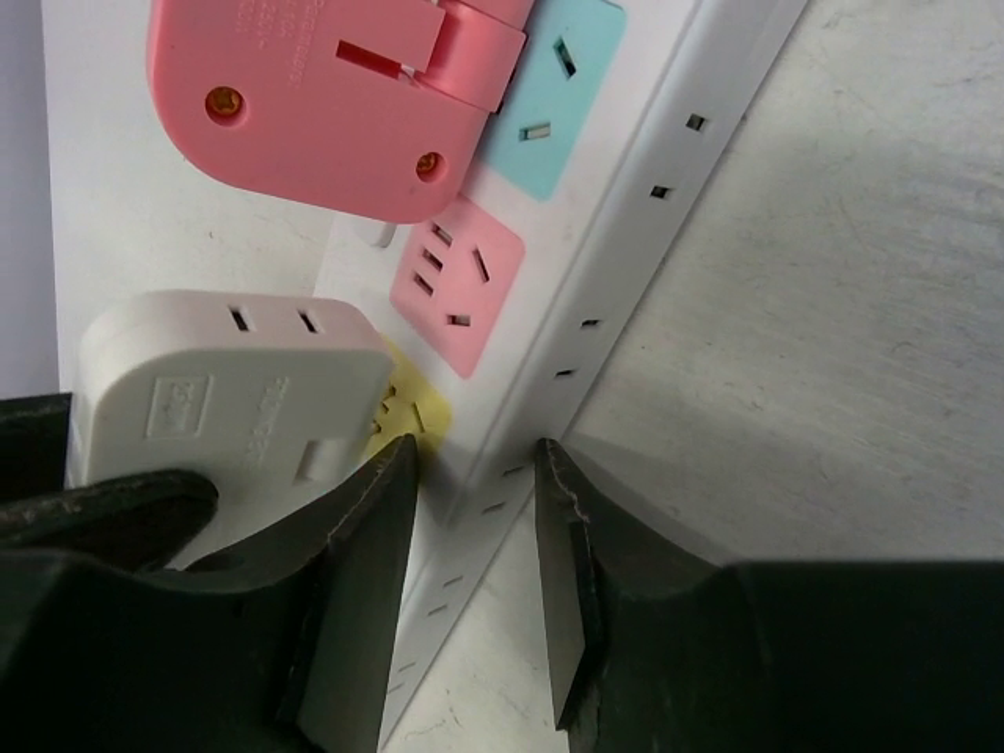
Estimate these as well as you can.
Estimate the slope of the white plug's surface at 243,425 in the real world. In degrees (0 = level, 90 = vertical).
84 deg
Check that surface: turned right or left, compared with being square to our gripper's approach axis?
right
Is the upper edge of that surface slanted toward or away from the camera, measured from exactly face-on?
toward
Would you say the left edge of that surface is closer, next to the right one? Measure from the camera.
yes
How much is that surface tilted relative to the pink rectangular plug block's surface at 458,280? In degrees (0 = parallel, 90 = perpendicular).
82 deg
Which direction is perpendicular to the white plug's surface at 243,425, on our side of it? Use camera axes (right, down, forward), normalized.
[0.52, 0.63, -0.57]
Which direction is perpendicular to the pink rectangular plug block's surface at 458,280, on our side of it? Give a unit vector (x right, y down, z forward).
[-0.67, 0.12, -0.73]
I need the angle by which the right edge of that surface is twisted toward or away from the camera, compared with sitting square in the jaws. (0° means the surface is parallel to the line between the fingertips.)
toward by 42 deg
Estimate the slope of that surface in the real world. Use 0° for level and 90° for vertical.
2 deg
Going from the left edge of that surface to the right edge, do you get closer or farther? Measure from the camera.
closer
